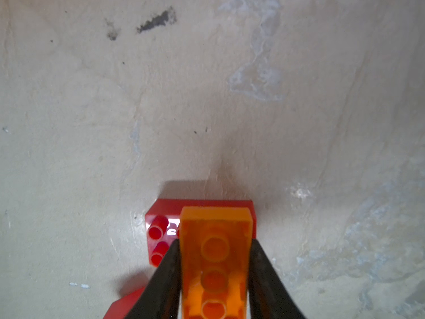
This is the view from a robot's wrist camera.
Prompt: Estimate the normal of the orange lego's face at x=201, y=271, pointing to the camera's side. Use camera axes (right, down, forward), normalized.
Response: [-0.04, 0.09, -1.00]

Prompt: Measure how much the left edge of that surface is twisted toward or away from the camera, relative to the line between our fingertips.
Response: Away by 2 deg

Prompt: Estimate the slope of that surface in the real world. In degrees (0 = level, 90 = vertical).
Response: 10 deg

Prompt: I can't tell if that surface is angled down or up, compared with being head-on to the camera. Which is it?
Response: Down

